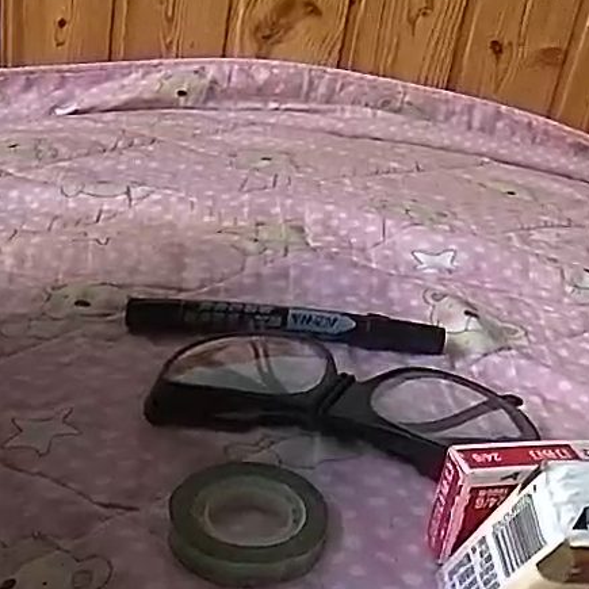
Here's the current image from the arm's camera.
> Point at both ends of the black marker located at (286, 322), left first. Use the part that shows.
(124, 315) and (446, 342)
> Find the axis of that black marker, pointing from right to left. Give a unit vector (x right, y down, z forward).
[-0.99, -0.11, -0.03]
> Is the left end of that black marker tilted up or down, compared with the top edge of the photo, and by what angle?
5° up.
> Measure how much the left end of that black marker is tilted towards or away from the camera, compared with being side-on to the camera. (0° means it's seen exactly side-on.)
1° towards.
